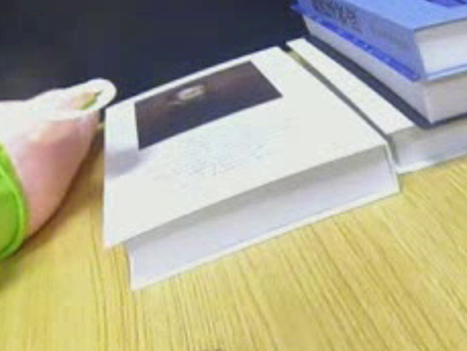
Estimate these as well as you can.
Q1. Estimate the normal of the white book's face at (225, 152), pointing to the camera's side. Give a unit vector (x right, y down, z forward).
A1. x=-0.36, y=-0.82, z=-0.44

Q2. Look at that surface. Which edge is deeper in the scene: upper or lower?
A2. upper

